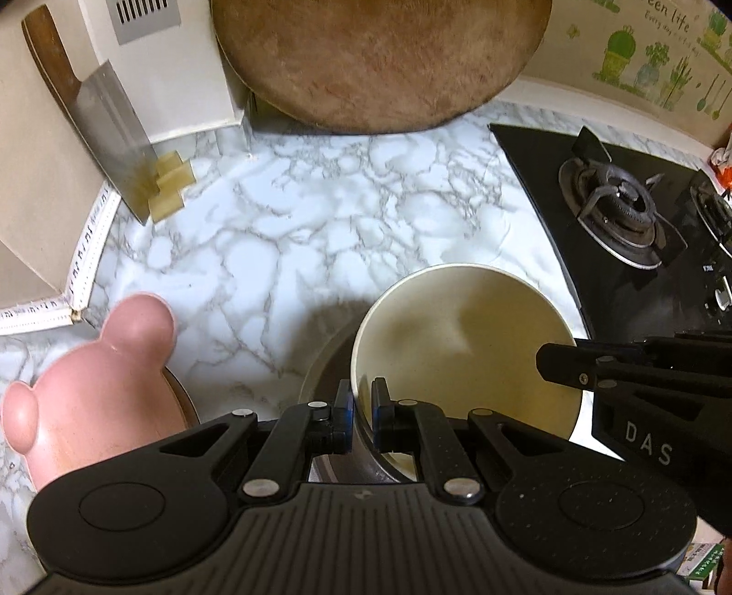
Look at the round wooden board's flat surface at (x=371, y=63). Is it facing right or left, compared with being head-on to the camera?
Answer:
Right.
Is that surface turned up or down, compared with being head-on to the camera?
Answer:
Down.
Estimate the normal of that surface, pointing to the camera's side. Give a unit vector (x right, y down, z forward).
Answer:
(0.19, 0.89, -0.42)
